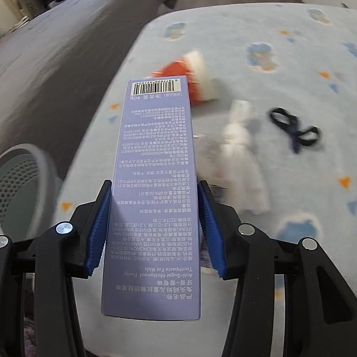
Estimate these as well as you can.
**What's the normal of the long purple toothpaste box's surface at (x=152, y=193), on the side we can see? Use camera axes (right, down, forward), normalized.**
[-0.05, -0.42, -0.91]

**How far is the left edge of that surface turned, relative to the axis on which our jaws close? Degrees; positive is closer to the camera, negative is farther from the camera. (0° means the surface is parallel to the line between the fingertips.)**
-8

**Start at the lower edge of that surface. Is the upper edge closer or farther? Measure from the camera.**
Farther.

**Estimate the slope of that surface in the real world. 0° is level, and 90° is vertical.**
11°.

